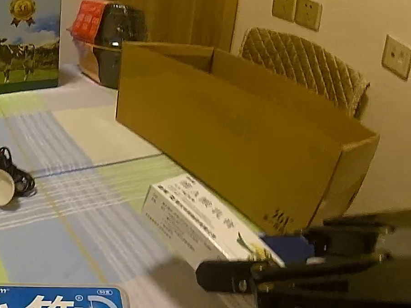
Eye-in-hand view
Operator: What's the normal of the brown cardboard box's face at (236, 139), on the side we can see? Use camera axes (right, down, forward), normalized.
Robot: x=-0.65, y=0.18, z=-0.73
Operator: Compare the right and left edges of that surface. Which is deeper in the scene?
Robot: Left
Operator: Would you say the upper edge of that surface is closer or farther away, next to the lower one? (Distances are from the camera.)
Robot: Closer
